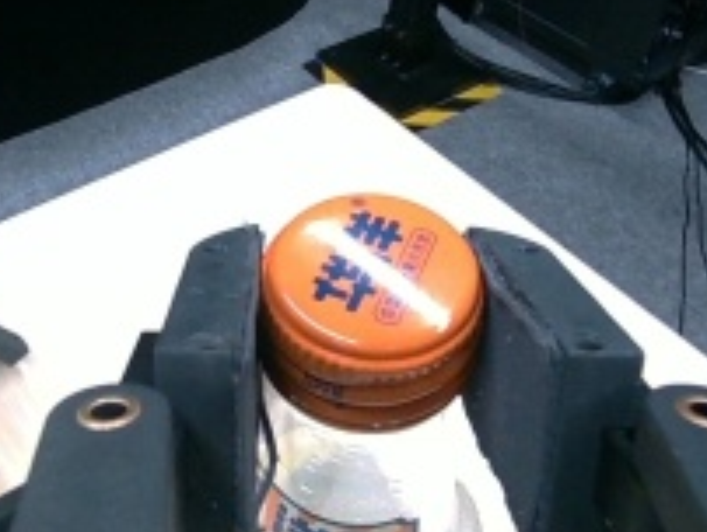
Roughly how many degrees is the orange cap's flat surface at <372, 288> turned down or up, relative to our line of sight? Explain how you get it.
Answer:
Normal (right, down, forward): x=0.06, y=-0.65, z=-0.75
Result: 39 degrees up
